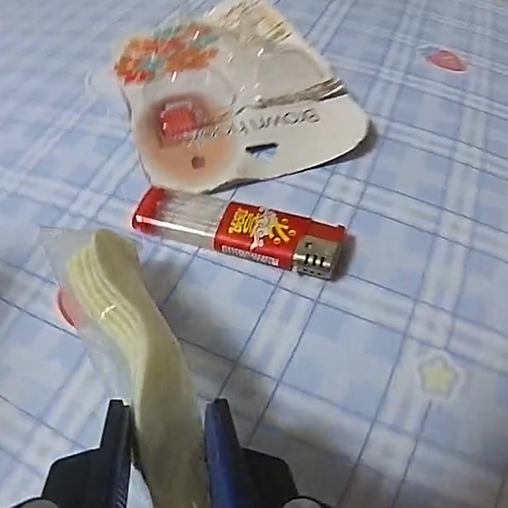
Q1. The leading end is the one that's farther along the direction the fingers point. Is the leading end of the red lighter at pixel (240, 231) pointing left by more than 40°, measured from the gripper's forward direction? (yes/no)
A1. Yes

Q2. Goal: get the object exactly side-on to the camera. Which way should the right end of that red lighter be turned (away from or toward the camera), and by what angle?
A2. Turn it away from the camera by 20°

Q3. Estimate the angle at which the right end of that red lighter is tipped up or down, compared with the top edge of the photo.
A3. Down by 13°

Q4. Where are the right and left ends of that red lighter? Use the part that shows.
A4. (347, 257) and (133, 207)

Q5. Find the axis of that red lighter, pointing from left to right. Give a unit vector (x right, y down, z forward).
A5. [0.93, 0.23, -0.29]

